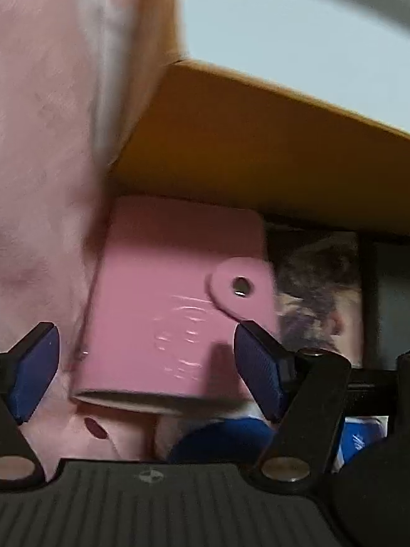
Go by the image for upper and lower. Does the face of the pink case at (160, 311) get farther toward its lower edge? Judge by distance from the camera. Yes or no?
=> No.
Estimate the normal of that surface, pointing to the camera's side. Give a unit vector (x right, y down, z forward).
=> x=0.15, y=-0.45, z=-0.88
